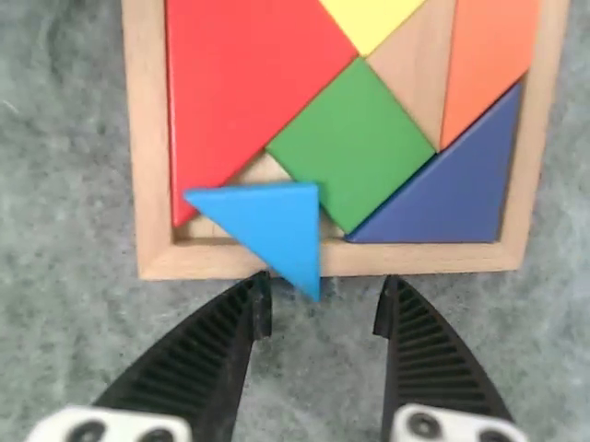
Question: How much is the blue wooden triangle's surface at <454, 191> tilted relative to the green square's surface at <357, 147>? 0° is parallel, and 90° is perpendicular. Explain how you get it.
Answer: Normal (right, down, forward): (0.17, 0.22, -0.96)
Other normal: (0.15, 0.25, -0.96)
Result: 2 degrees

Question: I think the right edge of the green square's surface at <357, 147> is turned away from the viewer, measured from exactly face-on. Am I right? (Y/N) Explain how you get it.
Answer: Normal (right, down, forward): (0.15, 0.25, -0.96)
Result: Y

